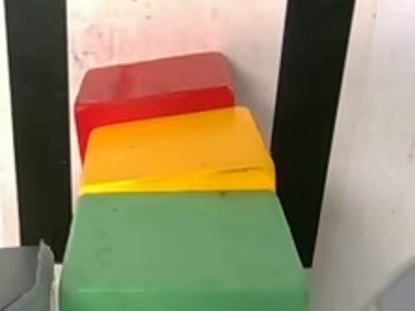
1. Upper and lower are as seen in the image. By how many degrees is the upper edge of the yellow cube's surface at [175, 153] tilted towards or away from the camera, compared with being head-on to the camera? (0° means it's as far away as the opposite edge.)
away from the camera by 68 deg
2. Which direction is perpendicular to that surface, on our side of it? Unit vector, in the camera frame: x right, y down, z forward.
(-0.07, -0.92, -0.38)
